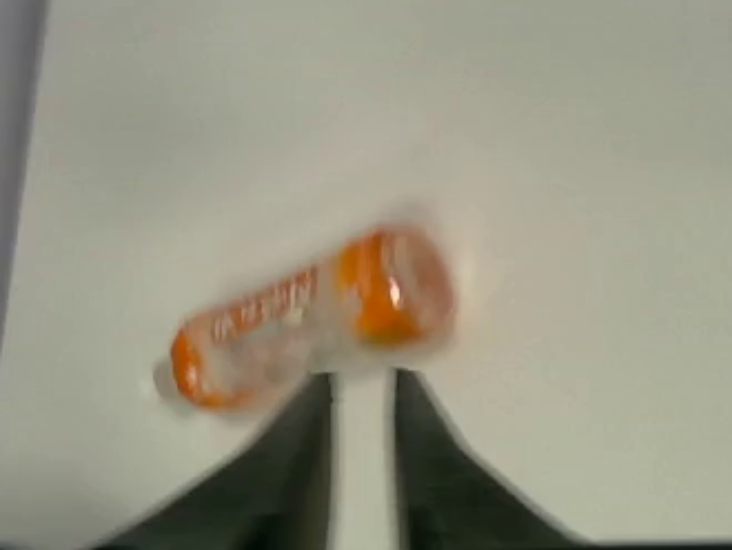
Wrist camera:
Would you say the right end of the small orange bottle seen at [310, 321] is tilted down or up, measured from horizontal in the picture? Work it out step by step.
Ends: right [443, 262]; left [174, 383]
Result: up
